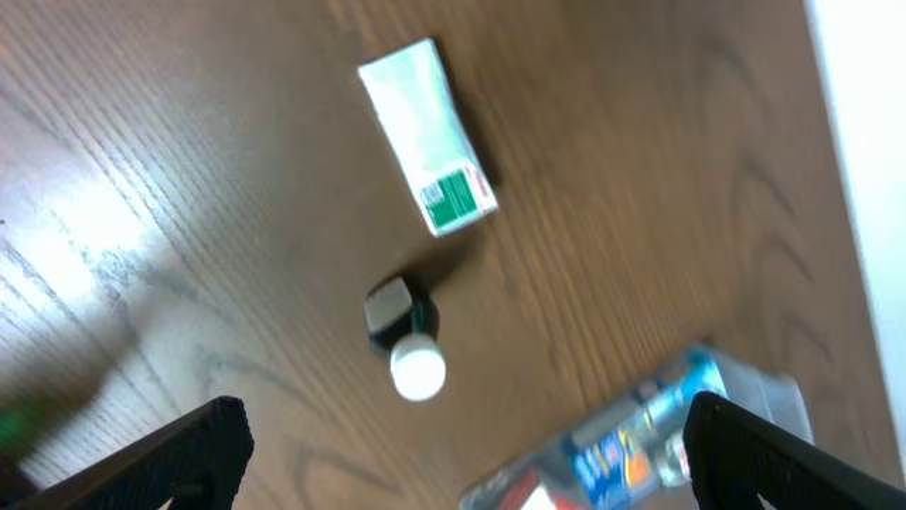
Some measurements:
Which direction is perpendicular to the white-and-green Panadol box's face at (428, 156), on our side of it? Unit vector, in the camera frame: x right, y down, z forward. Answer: (0.19, 0.31, -0.93)
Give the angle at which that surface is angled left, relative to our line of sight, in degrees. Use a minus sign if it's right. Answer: -8
